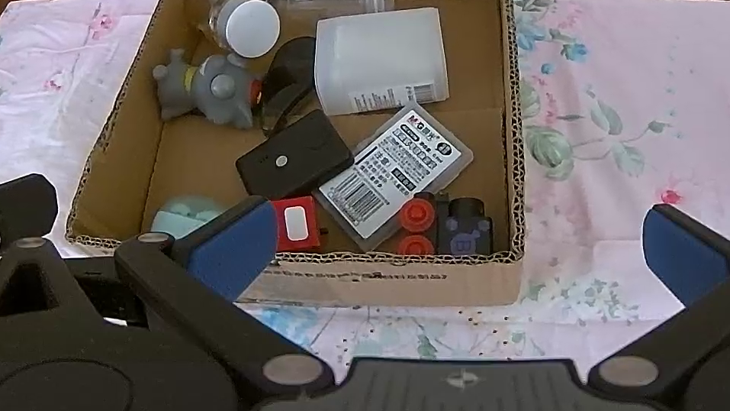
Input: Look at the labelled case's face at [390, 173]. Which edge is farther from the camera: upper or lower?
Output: Upper
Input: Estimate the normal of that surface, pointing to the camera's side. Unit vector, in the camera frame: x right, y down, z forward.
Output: [-0.21, -0.37, -0.91]
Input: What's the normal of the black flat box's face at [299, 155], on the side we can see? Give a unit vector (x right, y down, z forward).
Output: [-0.28, -0.49, -0.83]
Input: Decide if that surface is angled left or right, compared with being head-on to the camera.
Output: Left
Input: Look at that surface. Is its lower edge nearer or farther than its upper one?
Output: Nearer
